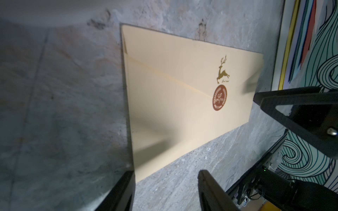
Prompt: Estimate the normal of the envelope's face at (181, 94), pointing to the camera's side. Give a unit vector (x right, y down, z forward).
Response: [0.57, 0.25, -0.78]

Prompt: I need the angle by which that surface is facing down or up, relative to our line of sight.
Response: 15° down

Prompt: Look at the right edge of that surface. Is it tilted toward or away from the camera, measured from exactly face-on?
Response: Away

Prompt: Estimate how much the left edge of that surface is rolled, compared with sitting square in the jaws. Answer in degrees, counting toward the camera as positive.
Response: 34

